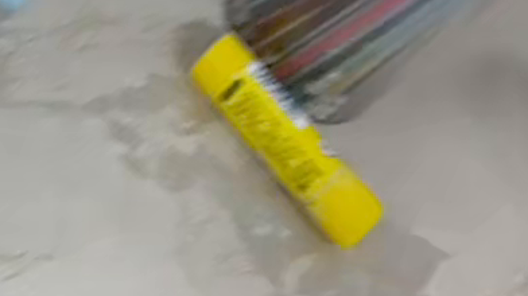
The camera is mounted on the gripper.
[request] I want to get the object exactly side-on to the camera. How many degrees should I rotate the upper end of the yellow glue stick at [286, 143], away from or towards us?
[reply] 0 degrees
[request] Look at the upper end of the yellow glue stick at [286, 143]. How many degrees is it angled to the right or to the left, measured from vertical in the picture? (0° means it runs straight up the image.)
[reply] 40 degrees left
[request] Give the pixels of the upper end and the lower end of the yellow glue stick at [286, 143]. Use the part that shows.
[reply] [208, 49] and [364, 236]
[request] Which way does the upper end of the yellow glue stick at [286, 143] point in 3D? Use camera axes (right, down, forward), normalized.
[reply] x=-0.66, y=-0.75, z=0.01
